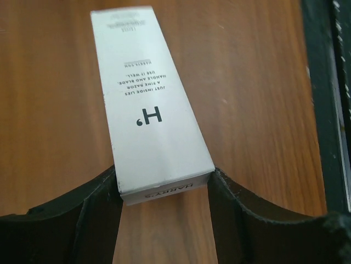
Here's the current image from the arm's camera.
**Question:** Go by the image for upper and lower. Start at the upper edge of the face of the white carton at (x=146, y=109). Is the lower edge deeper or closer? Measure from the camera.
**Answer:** Closer.

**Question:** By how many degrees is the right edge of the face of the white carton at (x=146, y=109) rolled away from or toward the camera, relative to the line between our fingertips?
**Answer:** 2° away from the camera.

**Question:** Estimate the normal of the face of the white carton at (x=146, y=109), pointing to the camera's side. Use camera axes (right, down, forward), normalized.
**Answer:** (0.04, -0.47, -0.88)

